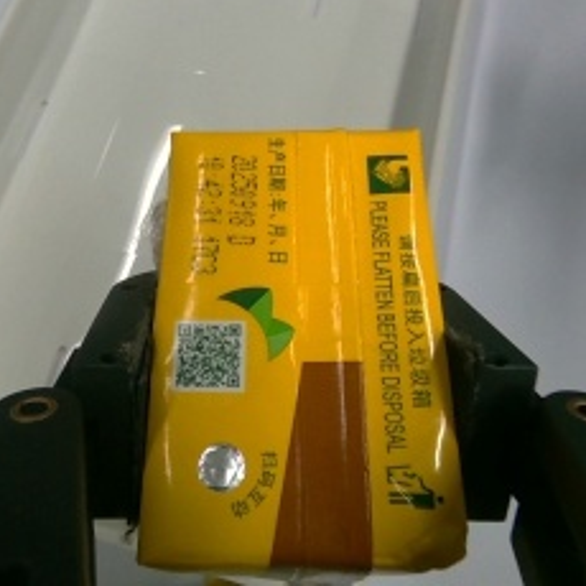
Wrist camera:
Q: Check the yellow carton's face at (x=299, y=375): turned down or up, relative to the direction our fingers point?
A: Up
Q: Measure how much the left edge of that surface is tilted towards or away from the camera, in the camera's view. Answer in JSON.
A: {"direction": "towards", "degrees": 5}
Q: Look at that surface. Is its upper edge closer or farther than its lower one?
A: Farther
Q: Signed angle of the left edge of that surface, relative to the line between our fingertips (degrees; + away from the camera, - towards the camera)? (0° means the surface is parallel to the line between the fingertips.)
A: 2
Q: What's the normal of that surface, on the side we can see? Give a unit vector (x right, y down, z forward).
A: (0.07, -0.35, -0.93)
